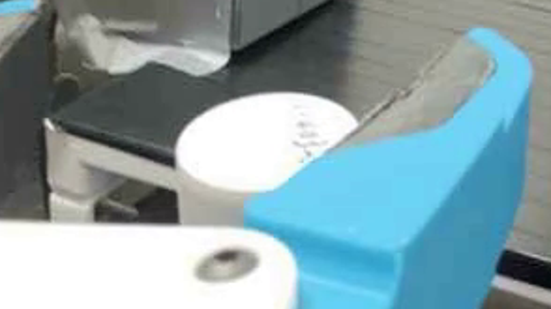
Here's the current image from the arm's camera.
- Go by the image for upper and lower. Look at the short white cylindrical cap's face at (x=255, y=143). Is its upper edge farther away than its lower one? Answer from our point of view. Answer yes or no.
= Yes.
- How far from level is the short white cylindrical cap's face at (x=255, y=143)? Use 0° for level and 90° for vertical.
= 83°.
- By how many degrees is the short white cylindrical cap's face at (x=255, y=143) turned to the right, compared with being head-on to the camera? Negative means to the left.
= -4
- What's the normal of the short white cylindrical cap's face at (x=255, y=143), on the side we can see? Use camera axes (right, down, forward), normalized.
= (-0.03, -0.82, -0.58)
